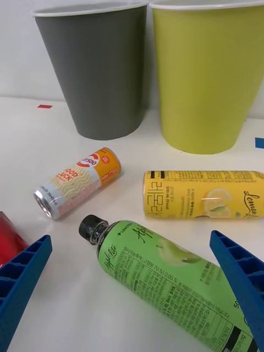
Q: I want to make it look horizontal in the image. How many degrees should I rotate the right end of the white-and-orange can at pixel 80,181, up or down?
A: turn it 34° down
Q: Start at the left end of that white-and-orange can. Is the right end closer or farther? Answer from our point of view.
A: farther
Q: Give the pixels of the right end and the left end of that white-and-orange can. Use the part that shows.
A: 116,157 and 41,208
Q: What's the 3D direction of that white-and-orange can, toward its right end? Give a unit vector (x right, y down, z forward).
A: x=0.68, y=-0.53, z=0.50
